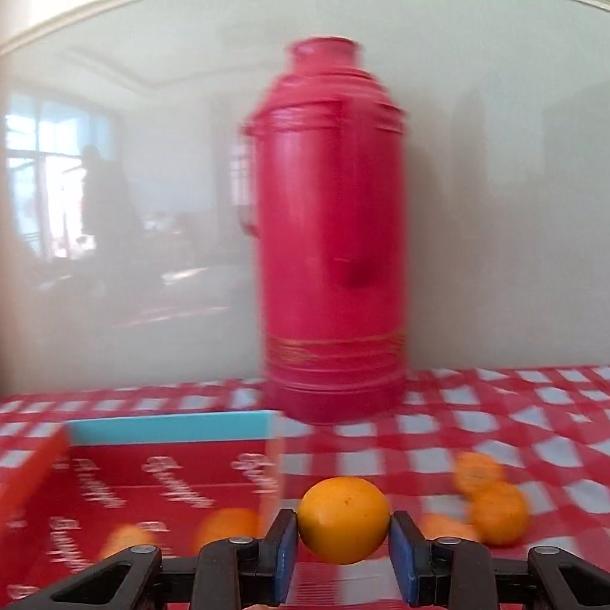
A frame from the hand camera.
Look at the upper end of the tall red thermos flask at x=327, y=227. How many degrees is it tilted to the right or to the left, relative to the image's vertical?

to the left by 2 deg

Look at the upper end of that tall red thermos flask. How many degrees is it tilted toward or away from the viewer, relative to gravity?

toward the viewer by 2 deg

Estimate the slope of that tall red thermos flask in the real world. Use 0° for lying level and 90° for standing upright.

88 deg

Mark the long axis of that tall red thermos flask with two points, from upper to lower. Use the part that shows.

x=320, y=37 and x=336, y=422

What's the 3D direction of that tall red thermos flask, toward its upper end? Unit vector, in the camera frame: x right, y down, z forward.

[-0.06, -0.97, -0.25]

